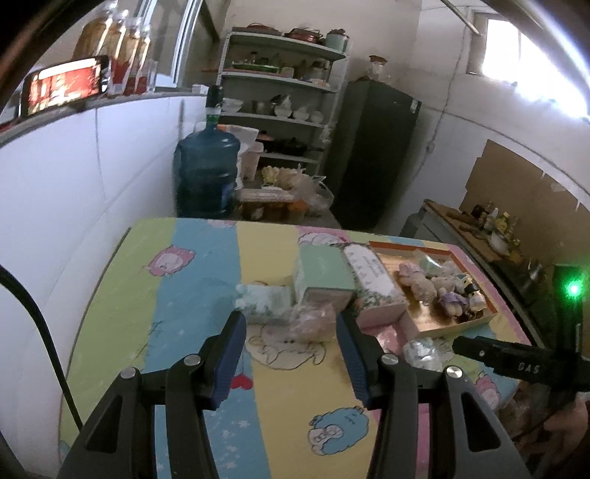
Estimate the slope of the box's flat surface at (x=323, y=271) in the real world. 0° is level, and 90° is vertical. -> 1°
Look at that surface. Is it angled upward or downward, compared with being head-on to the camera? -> Upward
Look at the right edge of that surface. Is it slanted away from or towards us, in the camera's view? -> Away from us
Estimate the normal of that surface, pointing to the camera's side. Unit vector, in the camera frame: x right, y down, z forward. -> x=0.17, y=-0.82, z=-0.55
